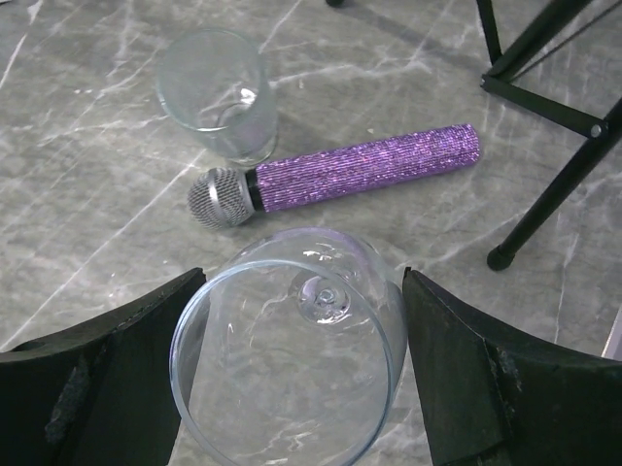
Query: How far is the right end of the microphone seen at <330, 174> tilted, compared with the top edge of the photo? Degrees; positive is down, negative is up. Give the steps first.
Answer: Ends: right <478, 142>; left <188, 205>
Result: -12
